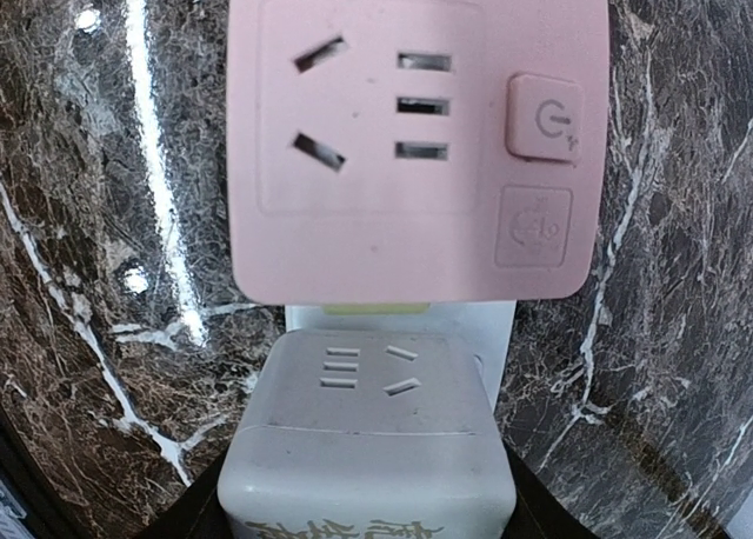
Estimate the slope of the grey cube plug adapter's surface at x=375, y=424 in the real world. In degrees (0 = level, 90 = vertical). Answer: 86°
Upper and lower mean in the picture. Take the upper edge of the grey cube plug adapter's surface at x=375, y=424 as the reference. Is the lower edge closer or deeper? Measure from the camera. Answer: closer
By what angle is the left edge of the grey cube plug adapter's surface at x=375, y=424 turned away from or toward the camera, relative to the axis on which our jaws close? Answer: toward by 2°
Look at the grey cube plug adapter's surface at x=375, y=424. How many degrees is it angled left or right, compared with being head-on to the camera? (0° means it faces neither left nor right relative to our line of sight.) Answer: right by 4°
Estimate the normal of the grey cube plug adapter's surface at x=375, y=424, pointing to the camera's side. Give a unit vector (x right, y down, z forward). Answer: x=0.04, y=-0.92, z=-0.40
